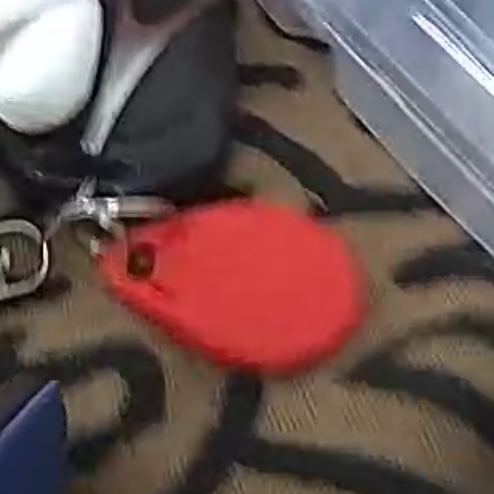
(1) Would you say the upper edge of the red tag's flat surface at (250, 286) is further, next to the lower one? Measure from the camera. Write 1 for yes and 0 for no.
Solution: 1
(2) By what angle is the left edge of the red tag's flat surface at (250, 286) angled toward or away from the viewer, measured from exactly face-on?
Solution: 2 deg away from the viewer.
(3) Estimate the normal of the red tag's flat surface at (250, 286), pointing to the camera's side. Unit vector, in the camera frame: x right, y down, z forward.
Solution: [-0.02, -0.68, -0.73]
